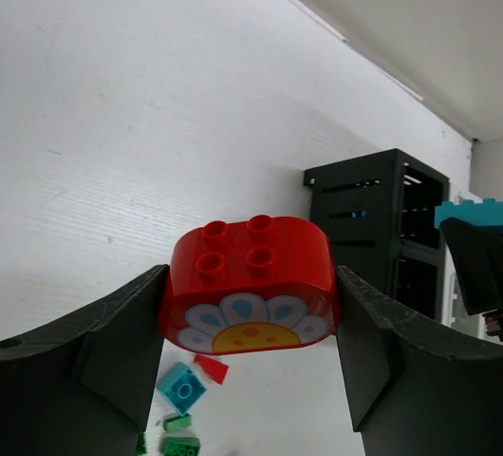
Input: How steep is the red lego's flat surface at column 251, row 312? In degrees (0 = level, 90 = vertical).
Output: 56 degrees
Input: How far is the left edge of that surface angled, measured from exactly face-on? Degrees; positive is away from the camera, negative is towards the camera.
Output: 0
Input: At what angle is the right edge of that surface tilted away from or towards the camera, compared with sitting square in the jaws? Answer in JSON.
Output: {"direction": "away", "degrees": 1}
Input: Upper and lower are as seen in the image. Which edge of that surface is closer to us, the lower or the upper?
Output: upper
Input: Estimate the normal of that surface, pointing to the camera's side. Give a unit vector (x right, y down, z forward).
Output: [0.00, 0.69, -0.72]
